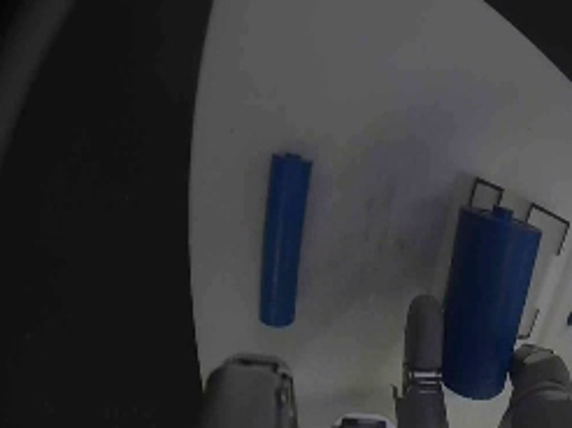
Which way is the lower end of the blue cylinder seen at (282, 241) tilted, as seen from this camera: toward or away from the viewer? away
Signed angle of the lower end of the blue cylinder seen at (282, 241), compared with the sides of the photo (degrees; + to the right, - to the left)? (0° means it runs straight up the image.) -5
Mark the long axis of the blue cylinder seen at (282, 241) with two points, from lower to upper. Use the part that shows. (277, 326) and (293, 154)
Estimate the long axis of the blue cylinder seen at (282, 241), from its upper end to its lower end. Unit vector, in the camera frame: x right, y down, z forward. (-0.11, 0.98, 0.19)
